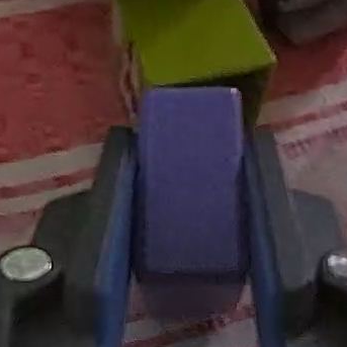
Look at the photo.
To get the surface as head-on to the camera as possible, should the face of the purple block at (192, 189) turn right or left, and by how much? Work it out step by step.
Normal (right, down, forward): [0.01, -0.26, -0.97]
Result: turn it 2 degrees left
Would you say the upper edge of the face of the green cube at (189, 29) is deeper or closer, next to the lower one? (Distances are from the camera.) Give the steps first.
Normal (right, down, forward): [0.10, -0.48, -0.87]
Result: deeper
